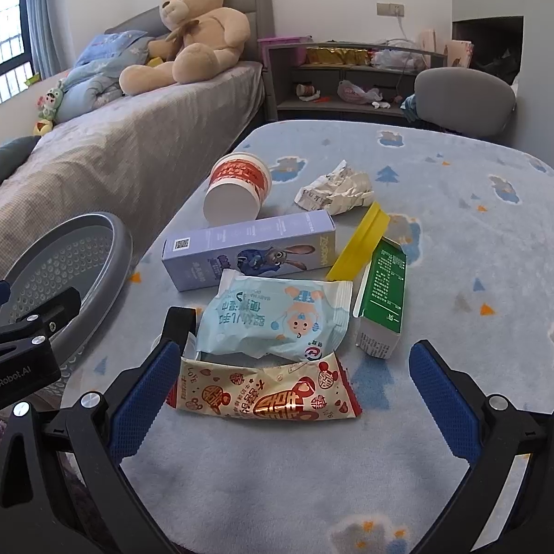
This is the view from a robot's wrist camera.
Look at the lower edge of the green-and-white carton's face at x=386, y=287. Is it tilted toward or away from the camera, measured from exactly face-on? Toward
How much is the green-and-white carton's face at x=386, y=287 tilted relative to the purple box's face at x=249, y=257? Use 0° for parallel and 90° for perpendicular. 77 degrees
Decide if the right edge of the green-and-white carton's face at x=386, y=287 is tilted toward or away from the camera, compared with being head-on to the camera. Away
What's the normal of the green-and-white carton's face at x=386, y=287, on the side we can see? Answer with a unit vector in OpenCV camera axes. x=0.30, y=-0.53, z=-0.79
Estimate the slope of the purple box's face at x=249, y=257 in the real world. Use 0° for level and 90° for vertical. 88 degrees
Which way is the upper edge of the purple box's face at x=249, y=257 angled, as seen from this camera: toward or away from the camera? Toward
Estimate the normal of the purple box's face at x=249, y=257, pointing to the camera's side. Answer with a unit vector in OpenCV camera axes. x=0.12, y=0.71, z=-0.70
